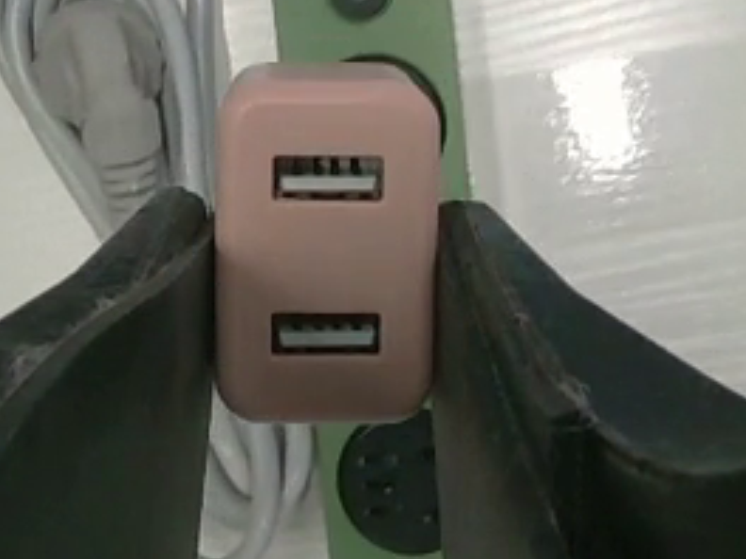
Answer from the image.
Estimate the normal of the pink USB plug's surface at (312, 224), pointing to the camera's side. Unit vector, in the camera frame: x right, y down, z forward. x=0.06, y=0.19, z=-0.98
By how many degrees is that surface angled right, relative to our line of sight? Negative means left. 0
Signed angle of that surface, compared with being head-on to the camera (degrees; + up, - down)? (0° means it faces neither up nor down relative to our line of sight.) -8
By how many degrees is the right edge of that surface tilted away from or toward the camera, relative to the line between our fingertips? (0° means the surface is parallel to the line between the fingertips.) Away from the camera by 2 deg.
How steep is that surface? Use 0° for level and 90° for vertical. 9 deg.
